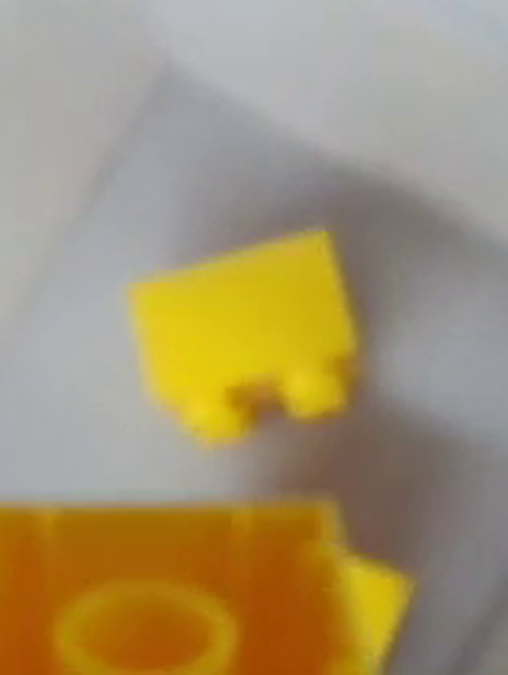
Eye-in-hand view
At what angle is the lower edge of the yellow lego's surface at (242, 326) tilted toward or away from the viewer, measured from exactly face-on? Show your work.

Normal (right, down, forward): (-0.09, -0.20, -0.98)
Result: 12° toward

